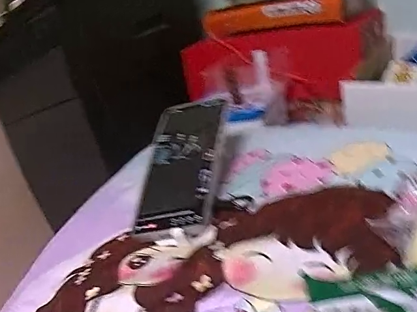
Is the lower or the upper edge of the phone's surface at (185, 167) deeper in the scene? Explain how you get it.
Normal (right, down, forward): x=-0.34, y=-0.65, z=-0.68
Result: the upper edge

